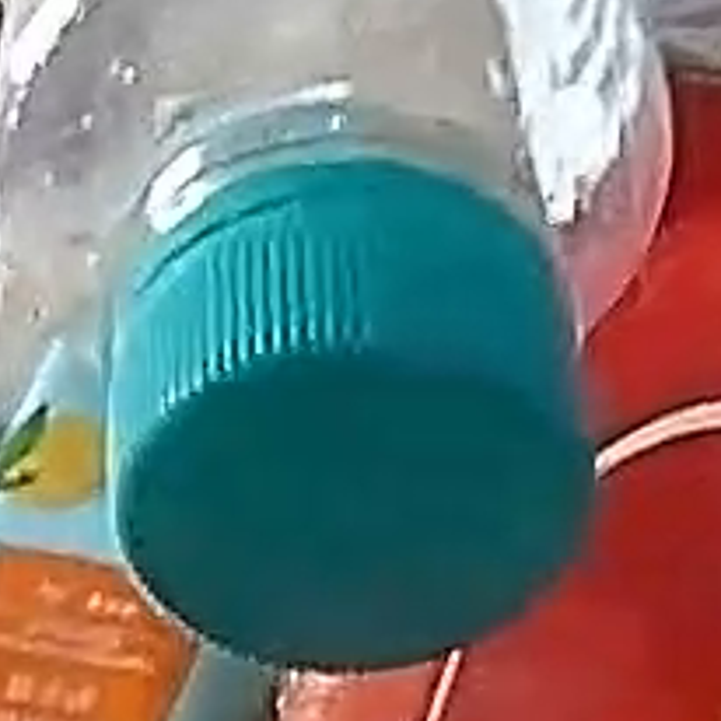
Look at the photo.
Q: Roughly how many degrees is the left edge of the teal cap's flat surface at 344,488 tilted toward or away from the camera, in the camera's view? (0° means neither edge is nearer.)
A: toward by 4°
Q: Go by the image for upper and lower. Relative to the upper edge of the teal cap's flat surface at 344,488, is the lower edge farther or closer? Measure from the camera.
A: farther
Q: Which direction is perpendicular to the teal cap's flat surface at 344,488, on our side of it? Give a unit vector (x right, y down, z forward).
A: (0.06, 0.59, -0.81)
